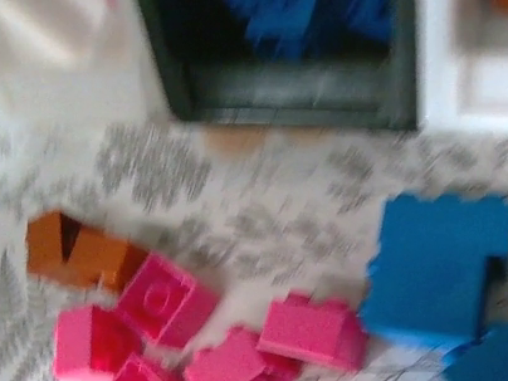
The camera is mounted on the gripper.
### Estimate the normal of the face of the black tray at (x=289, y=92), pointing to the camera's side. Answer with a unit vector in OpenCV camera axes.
(-0.51, 0.33, -0.79)

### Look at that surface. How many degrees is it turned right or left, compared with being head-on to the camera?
28° left

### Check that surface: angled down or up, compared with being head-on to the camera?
down

